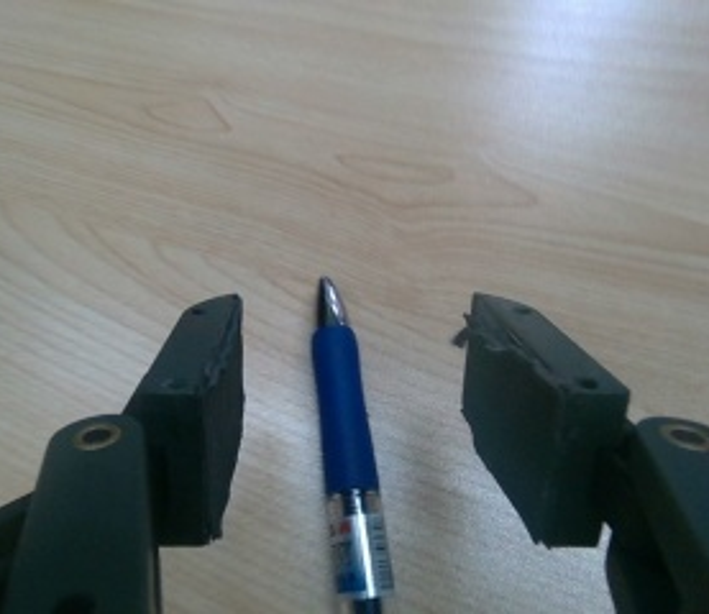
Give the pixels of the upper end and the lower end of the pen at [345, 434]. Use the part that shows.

[325, 277] and [368, 613]

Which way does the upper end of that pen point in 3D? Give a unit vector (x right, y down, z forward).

[-0.13, -0.84, 0.52]

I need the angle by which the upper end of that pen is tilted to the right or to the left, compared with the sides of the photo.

7° to the left

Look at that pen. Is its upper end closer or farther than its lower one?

farther

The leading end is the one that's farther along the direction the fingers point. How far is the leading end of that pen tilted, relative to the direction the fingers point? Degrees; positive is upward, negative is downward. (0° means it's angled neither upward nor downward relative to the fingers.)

41

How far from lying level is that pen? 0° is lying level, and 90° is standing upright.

2°

